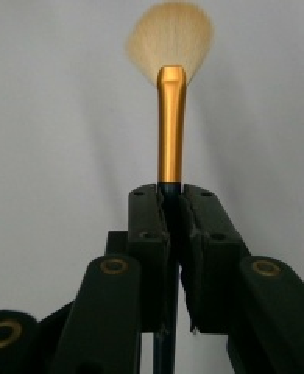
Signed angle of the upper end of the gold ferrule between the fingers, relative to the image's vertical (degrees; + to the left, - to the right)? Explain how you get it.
Ends: upper (172, 66); lower (171, 181)
Result: -1

